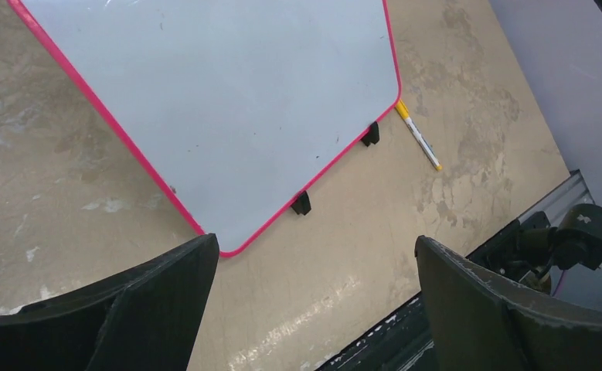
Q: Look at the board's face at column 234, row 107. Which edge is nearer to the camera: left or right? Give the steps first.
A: Normal (right, down, forward): x=0.66, y=0.24, z=-0.72
Result: left
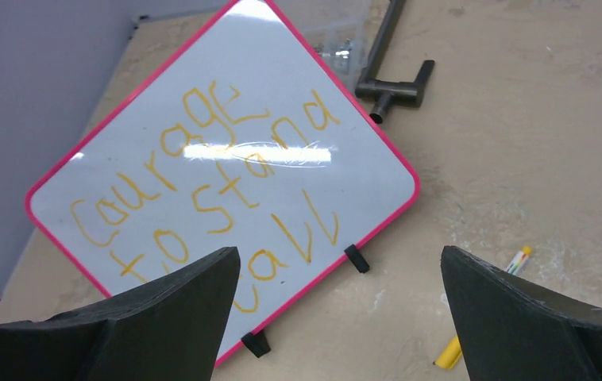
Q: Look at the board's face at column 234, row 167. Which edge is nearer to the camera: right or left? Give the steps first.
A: Normal (right, down, forward): x=-0.12, y=0.10, z=-0.99
Result: right
